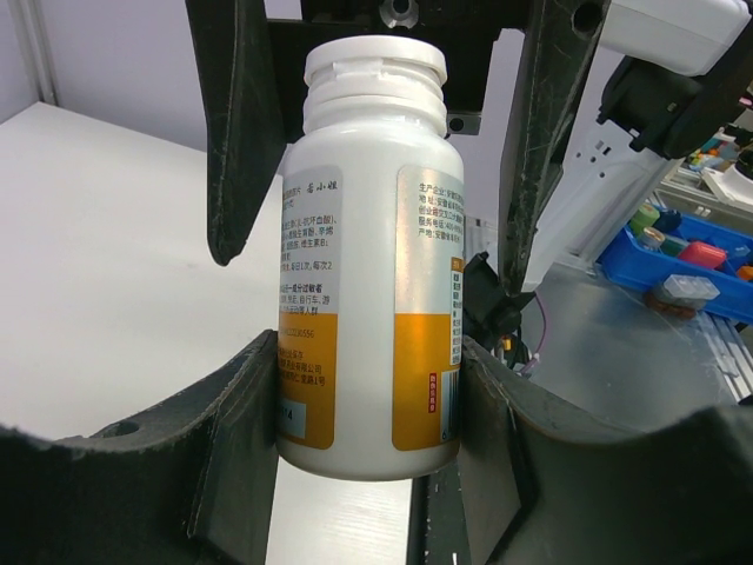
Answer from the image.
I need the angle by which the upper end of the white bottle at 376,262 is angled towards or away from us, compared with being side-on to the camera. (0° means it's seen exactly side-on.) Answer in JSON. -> {"direction": "away", "degrees": 8}
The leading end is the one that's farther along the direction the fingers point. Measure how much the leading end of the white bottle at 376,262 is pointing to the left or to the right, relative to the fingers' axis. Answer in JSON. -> {"direction": "right", "degrees": 1}
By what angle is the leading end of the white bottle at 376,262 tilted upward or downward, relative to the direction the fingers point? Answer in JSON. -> {"direction": "up", "degrees": 36}
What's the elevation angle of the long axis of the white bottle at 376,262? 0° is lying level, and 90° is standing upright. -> 39°.
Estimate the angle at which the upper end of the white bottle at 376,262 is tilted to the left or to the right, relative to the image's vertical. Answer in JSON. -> {"direction": "right", "degrees": 1}
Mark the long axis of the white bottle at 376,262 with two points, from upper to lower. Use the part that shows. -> 379,36 and 373,479
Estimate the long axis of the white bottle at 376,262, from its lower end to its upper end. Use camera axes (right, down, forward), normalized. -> x=0.01, y=-1.00, z=0.07
